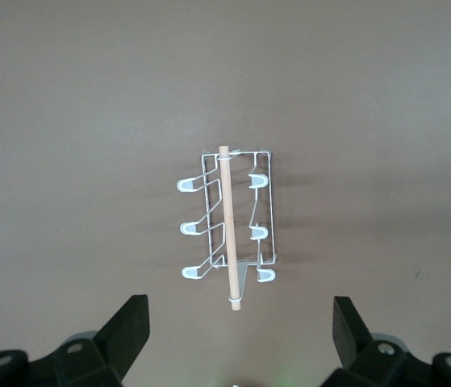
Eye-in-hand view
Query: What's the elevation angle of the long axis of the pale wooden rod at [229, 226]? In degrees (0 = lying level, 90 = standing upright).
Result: 1°.
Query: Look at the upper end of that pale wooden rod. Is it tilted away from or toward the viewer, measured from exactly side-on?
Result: Toward the viewer.
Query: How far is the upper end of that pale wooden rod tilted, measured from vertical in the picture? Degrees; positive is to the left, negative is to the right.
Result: 4
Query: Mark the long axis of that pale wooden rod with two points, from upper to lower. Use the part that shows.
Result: [223, 146] and [236, 310]
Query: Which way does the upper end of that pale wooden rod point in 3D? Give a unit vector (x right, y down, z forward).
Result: (-0.08, -0.98, -0.16)
